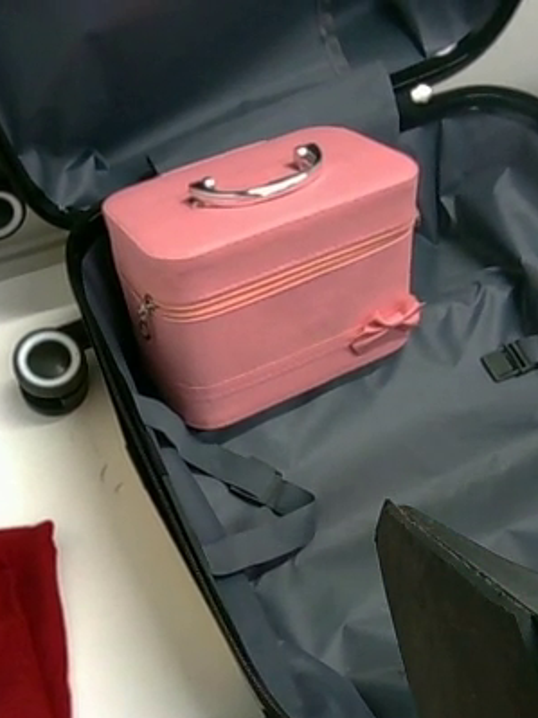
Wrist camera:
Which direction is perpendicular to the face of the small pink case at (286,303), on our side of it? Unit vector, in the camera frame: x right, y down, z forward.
x=0.48, y=0.49, z=-0.73
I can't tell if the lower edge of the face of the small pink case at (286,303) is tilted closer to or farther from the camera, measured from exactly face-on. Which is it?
farther from the camera
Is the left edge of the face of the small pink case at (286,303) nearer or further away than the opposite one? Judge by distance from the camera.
nearer
